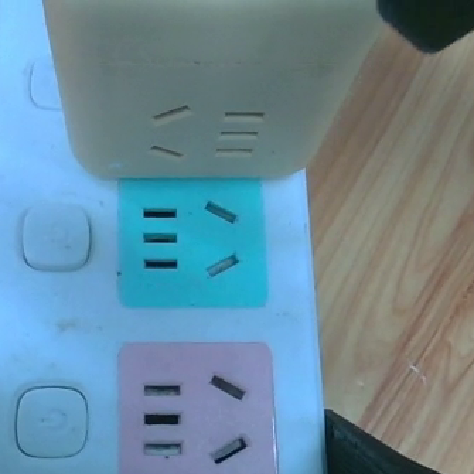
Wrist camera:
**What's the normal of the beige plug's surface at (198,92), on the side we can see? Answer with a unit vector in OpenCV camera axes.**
(0.02, 0.91, -0.42)

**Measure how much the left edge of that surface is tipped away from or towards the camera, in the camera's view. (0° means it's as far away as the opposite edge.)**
towards by 1 degree

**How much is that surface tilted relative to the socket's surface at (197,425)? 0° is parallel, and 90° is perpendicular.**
89 degrees

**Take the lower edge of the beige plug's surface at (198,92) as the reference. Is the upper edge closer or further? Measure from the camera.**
closer

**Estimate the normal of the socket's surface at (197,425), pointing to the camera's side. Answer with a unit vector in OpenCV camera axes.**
(0.16, -0.40, -0.90)

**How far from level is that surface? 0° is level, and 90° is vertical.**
0 degrees

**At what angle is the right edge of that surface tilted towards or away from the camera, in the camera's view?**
away by 6 degrees

